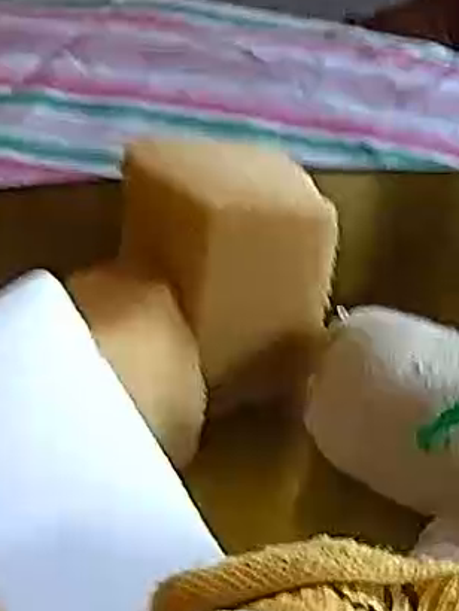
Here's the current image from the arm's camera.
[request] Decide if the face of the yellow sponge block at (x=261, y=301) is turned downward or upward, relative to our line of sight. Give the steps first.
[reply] Normal (right, down, forward): [0.49, 0.49, -0.72]
Result: Downward
